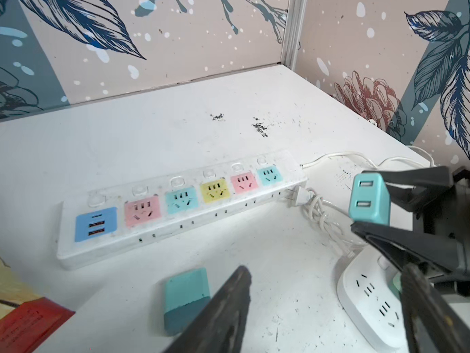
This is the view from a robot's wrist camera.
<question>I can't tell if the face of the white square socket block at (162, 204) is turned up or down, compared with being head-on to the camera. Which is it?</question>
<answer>up</answer>
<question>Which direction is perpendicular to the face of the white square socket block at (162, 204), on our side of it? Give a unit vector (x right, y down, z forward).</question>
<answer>[0.02, -0.66, -0.75]</answer>
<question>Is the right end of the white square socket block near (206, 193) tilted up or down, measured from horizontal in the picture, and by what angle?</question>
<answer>up by 17°</answer>
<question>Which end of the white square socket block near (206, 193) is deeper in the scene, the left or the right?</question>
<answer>the right end</answer>
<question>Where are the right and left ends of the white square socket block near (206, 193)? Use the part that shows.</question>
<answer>(303, 164) and (53, 239)</answer>
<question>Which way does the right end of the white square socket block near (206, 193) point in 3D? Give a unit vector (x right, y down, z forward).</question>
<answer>[0.94, -0.24, 0.24]</answer>
